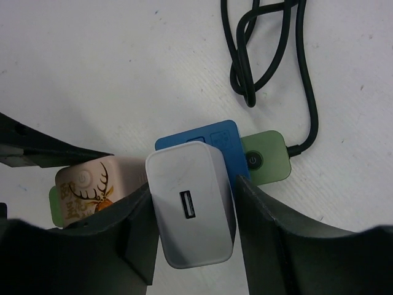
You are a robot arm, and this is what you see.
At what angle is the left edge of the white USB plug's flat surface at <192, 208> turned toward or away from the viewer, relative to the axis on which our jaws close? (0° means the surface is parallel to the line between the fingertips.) Away from the viewer by 4°.
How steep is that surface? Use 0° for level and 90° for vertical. 8°.
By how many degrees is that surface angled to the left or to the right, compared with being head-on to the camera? To the left by 7°.
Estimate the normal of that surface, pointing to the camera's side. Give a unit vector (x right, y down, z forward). [-0.10, -0.05, -0.99]
